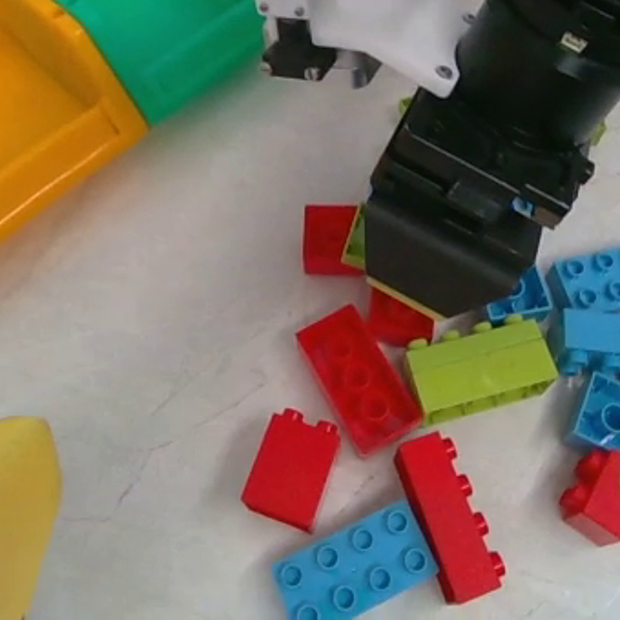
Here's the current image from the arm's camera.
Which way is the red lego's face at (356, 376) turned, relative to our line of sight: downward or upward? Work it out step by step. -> Normal (right, down, forward): (-0.04, -0.33, -0.94)
Result: Up.
